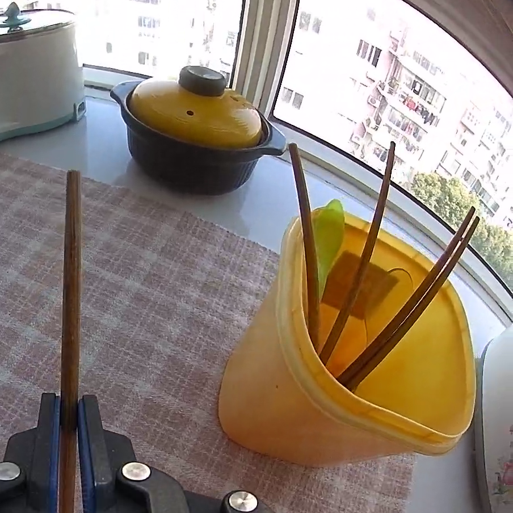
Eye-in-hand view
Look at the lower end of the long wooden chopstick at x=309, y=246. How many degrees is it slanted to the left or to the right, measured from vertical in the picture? Right by 6°.
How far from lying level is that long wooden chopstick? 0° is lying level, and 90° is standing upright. 52°.
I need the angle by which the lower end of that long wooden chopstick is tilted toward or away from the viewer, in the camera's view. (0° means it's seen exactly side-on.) Away by 25°.
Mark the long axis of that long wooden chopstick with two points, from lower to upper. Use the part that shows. x=312, y=350 and x=292, y=143
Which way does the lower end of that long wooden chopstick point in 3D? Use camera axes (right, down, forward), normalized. (0.14, 0.90, 0.41)
